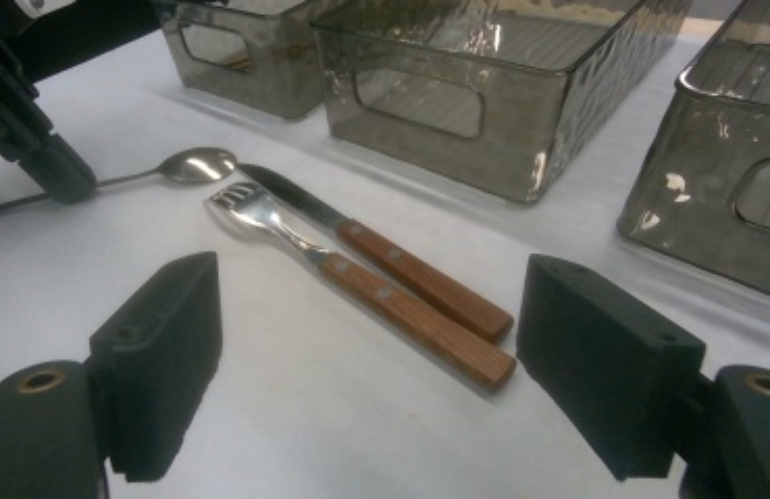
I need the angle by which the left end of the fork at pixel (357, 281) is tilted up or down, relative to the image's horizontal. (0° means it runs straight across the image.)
34 degrees up.
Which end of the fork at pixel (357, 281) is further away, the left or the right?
The left end.
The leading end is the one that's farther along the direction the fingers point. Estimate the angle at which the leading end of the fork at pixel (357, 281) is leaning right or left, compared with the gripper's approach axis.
44 degrees left.
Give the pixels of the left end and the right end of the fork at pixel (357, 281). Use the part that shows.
(218, 187) and (506, 381)
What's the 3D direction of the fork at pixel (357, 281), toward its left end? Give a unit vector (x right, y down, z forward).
(-0.75, -0.44, 0.50)
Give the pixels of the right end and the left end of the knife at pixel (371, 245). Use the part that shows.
(506, 333) and (241, 162)
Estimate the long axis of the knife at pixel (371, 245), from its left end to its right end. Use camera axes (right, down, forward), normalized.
(0.71, 0.46, -0.54)
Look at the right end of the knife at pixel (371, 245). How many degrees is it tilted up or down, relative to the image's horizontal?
33 degrees down.
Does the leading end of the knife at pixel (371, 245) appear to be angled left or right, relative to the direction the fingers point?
Left.
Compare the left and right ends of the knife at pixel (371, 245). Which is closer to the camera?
The right end.
